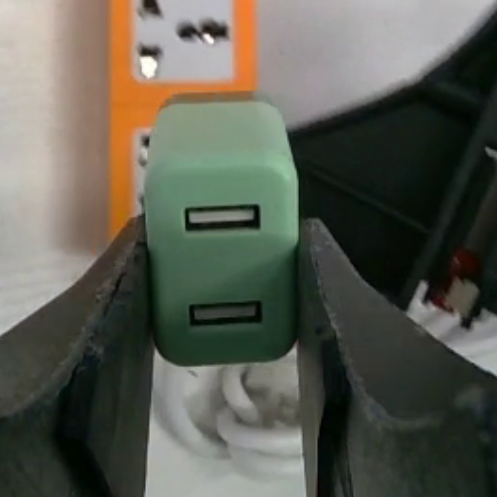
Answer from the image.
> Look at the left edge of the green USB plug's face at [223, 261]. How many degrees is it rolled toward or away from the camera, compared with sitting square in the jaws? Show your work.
Normal (right, down, forward): [0.06, 0.41, -0.91]
Line between the fingertips: [1.00, 0.01, -0.02]
Result: 5° toward
